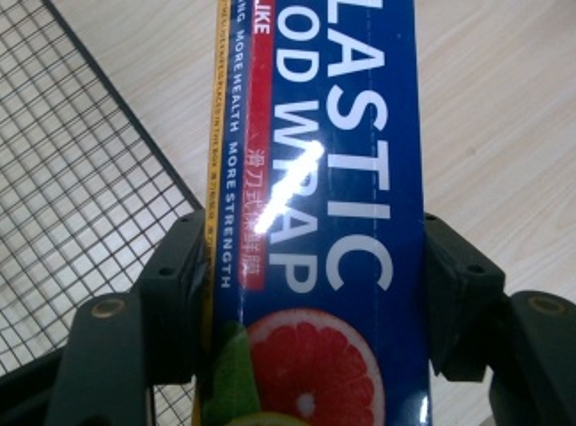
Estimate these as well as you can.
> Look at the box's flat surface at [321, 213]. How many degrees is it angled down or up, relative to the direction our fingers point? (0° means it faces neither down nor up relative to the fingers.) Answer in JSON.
{"direction": "up", "degrees": 31}
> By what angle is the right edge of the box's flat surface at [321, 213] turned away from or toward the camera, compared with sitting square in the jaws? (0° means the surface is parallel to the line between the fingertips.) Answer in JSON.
{"direction": "away", "degrees": 5}
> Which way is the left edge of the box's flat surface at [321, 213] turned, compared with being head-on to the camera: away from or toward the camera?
toward
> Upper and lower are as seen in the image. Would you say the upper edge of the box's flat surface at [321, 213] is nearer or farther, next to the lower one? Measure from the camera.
farther
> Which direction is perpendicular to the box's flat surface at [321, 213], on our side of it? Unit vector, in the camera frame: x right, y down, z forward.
[0.14, -0.23, -0.96]
